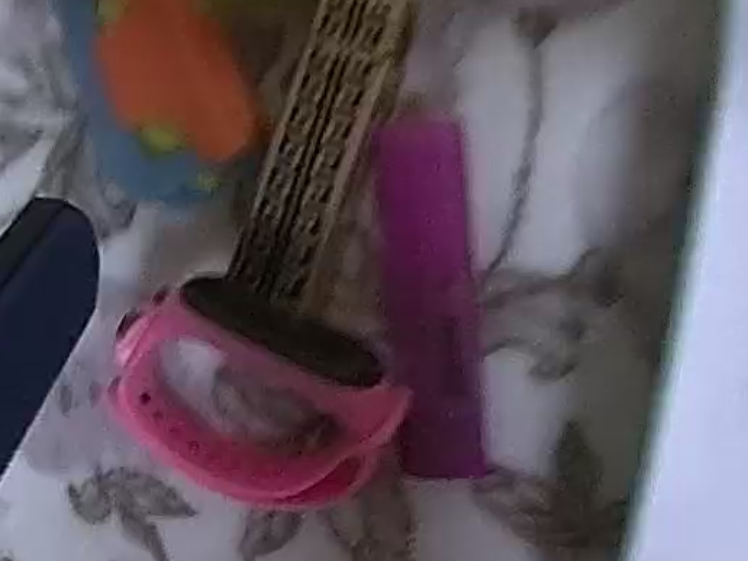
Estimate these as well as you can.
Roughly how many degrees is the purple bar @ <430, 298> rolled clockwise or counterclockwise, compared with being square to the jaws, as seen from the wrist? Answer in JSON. {"direction": "CCW", "degrees": 6}
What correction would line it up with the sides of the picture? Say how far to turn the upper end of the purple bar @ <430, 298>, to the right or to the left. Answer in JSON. {"turn": "right", "degrees": 5}
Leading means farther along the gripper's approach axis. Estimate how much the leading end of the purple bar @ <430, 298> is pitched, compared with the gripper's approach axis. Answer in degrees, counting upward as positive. 54
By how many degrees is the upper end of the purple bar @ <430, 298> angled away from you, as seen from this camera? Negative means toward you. -1
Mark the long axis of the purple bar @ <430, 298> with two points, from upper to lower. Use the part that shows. <415, 113> and <446, 481>
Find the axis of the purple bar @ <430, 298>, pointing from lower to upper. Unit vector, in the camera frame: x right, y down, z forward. x=-0.07, y=-1.00, z=0.00
